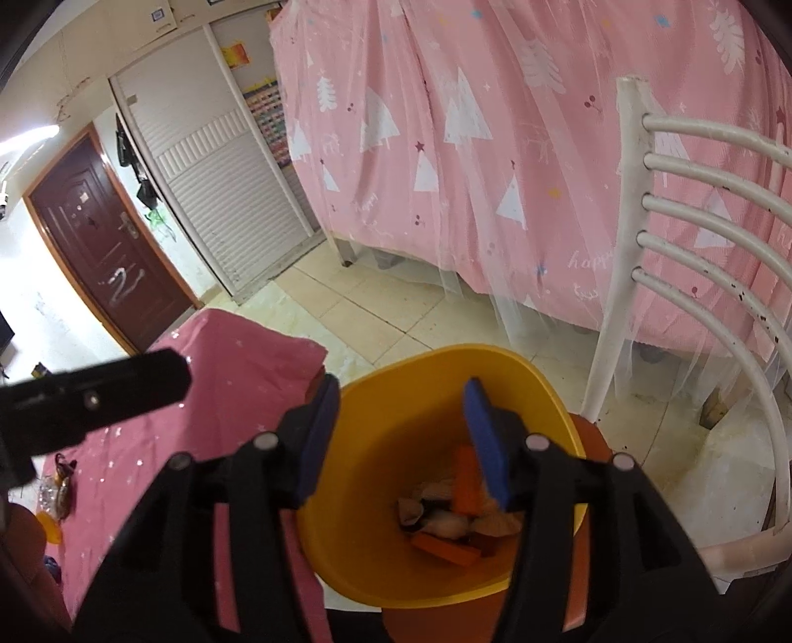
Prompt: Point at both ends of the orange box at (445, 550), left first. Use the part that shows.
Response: (411, 537) and (478, 560)

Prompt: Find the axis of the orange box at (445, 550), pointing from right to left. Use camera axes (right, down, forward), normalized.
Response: x=-0.86, y=-0.14, z=0.50

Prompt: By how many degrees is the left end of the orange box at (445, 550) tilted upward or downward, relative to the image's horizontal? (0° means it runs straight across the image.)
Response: upward by 19°

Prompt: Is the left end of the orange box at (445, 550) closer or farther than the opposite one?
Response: farther

